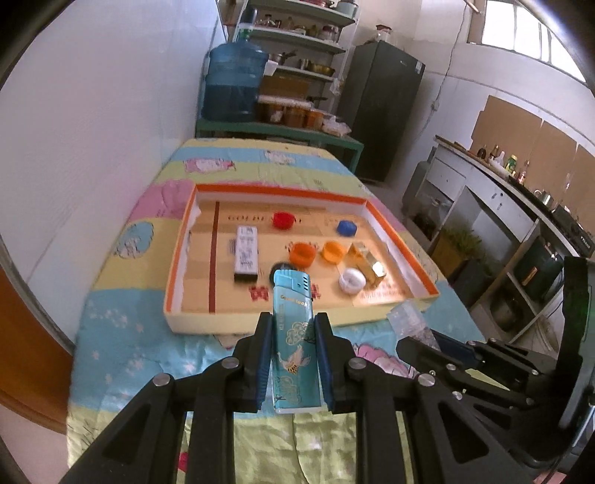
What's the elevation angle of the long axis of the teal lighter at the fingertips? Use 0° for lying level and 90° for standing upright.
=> 13 degrees.
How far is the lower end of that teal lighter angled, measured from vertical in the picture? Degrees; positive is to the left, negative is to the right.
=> -2
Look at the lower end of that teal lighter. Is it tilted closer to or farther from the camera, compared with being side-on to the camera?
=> Closer to the camera.
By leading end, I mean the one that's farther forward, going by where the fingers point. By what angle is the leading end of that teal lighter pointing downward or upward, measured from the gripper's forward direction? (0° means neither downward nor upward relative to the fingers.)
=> 41 degrees upward.
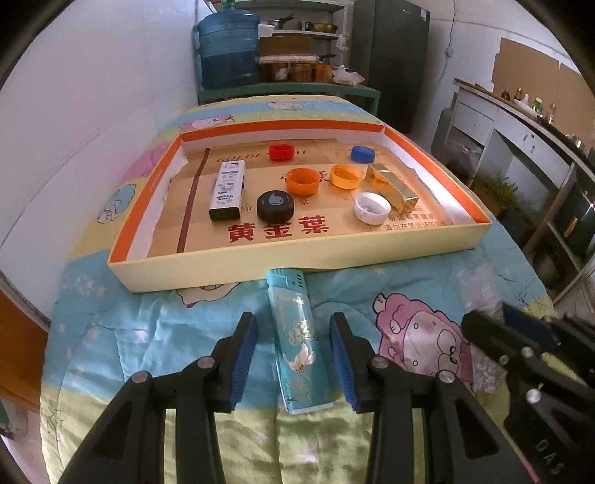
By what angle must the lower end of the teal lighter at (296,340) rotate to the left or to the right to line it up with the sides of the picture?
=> Turn it 10 degrees to the left.
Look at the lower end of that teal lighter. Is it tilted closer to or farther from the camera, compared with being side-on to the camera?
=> Closer to the camera.
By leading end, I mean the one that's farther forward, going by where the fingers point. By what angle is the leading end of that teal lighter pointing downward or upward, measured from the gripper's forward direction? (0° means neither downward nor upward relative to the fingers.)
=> 37 degrees upward.
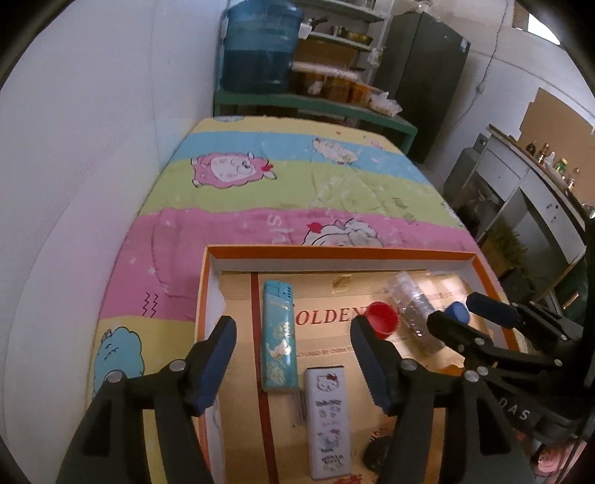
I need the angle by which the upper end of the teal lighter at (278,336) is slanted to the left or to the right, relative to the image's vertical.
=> 0 degrees.
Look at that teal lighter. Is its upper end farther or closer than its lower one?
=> Farther.
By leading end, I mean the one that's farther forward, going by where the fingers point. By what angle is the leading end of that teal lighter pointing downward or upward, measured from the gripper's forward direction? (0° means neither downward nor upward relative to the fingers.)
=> 35 degrees upward.
